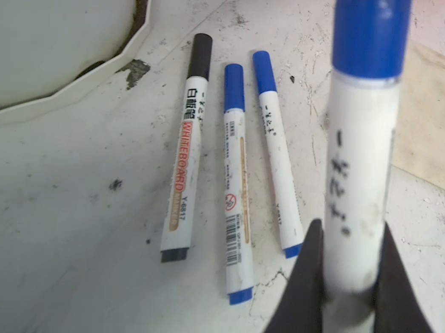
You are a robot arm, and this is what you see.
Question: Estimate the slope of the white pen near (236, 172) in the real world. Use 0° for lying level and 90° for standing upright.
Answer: 1 deg

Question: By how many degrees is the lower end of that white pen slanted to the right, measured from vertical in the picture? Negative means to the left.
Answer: 2

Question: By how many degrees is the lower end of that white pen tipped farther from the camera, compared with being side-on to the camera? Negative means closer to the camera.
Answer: -14

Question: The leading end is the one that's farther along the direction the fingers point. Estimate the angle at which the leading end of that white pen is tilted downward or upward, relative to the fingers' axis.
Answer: 36 deg up

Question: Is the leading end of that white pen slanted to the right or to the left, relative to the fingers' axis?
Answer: left

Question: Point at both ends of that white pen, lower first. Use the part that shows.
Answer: (240, 303) and (232, 64)

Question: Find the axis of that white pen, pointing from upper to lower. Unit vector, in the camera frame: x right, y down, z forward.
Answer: [0.07, 0.97, -0.25]

